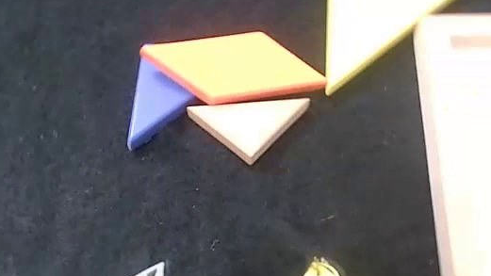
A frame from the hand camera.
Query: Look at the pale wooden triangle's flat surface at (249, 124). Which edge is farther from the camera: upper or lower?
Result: the upper edge
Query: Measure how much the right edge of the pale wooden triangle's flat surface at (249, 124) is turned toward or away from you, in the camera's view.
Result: 2 deg away from me
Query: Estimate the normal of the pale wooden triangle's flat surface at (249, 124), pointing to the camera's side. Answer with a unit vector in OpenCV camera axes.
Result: (0.02, -0.43, -0.90)
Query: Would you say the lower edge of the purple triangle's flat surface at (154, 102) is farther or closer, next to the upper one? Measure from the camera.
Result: closer
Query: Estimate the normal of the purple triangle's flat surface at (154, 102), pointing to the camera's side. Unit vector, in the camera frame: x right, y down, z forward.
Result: (0.00, -0.39, -0.92)
